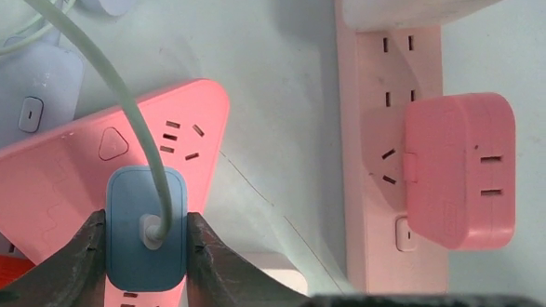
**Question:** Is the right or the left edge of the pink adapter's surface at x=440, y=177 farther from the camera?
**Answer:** Left.

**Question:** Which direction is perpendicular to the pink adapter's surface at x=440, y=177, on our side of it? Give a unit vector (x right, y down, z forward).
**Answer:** (-0.99, 0.06, -0.12)

